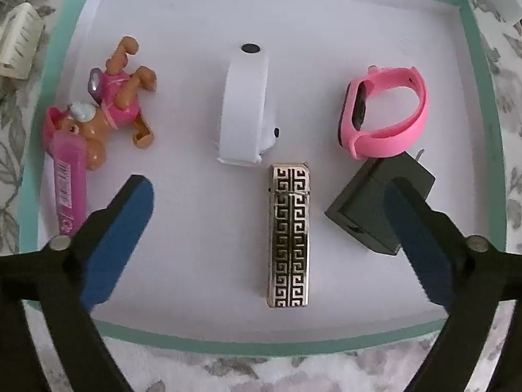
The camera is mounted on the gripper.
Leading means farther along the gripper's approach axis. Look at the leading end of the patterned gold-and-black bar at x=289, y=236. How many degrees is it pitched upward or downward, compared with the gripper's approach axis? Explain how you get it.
Ends: upper x=288, y=163; lower x=289, y=308
Axis, lower to upper (right, down, forward): x=0.00, y=-1.00, z=0.00
Fingers: x=0.01, y=-0.56, z=0.83
Result: 56° up
